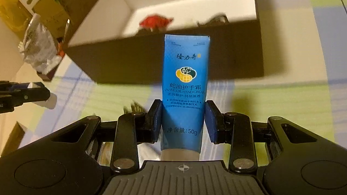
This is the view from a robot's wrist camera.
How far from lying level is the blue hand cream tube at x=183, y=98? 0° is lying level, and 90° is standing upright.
34 degrees

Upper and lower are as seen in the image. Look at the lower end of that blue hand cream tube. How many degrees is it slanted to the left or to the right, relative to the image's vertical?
to the left by 1 degree

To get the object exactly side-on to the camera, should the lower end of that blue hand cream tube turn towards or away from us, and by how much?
turn it towards us by 8 degrees

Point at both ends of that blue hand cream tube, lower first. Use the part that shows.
x=182, y=161 and x=184, y=35

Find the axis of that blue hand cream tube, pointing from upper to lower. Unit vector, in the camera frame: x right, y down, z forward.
(-0.01, 0.99, 0.12)

